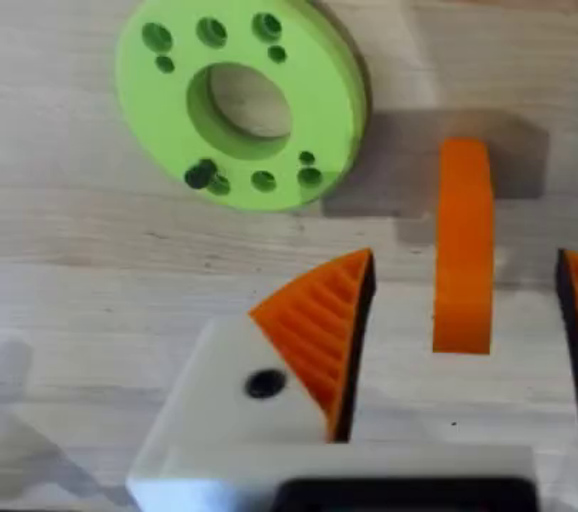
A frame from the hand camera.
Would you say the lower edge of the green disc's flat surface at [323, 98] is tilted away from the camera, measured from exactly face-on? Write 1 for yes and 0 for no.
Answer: 1
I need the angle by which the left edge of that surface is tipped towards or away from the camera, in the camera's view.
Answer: 13° away.
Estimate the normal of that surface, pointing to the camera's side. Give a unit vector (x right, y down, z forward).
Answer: [-0.25, 0.60, -0.76]
